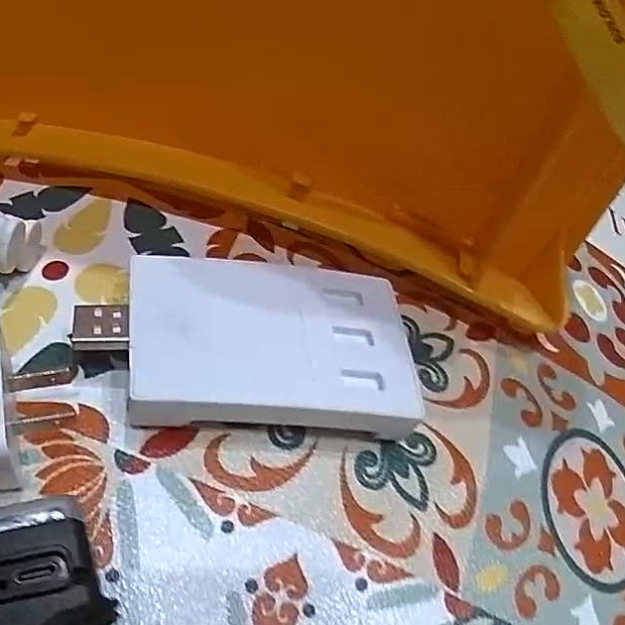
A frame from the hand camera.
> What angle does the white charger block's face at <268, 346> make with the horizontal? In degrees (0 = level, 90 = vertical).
1 deg
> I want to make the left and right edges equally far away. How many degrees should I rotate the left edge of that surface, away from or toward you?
Turn it 16 deg away from me
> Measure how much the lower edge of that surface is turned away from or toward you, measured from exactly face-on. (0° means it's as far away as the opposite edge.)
37 deg toward
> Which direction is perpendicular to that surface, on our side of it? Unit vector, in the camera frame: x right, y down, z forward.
x=0.28, y=-0.62, z=-0.73
